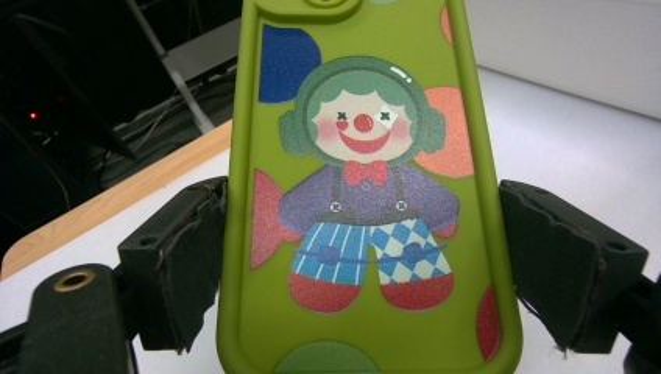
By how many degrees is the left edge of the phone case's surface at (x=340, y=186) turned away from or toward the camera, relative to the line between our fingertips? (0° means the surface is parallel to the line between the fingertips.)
1° toward the camera.
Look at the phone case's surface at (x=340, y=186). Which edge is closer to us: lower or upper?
The lower edge.
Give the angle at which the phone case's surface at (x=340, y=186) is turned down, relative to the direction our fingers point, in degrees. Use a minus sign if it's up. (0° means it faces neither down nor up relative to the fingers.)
-35
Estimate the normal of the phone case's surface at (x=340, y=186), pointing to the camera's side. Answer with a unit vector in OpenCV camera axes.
(0.01, -0.30, -0.95)
